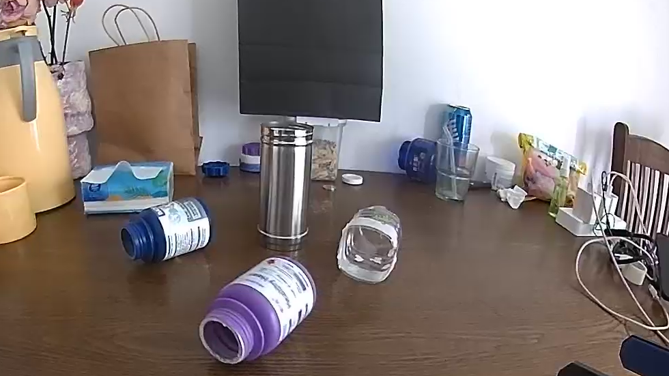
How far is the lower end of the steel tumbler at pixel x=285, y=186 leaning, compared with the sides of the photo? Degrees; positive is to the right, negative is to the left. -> -1
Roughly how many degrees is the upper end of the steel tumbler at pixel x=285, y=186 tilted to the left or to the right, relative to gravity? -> 2 degrees to the left
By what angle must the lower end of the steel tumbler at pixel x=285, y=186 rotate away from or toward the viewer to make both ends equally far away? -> turn it 18 degrees toward the viewer
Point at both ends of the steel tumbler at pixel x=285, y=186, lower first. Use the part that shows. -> x=284, y=250 and x=285, y=121
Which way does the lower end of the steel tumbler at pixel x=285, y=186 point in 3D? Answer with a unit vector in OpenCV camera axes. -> [-0.07, 0.95, 0.31]
